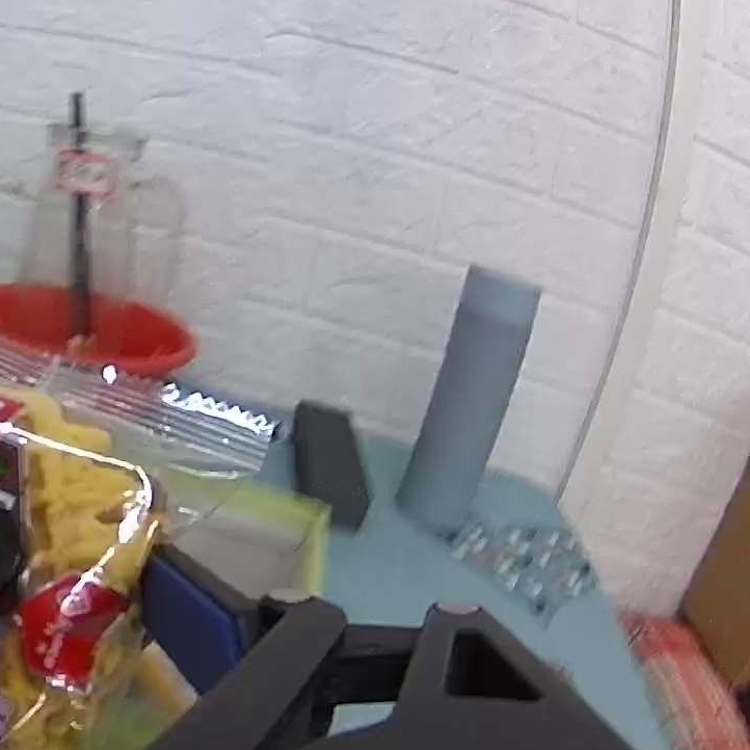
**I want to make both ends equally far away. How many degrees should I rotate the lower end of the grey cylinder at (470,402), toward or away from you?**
turn it toward me by 15 degrees

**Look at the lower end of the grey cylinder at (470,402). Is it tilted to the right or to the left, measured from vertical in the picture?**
left

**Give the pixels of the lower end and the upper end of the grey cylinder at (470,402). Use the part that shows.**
(424,527) and (505,275)

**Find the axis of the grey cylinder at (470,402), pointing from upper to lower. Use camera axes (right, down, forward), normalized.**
x=-0.28, y=0.93, z=0.26

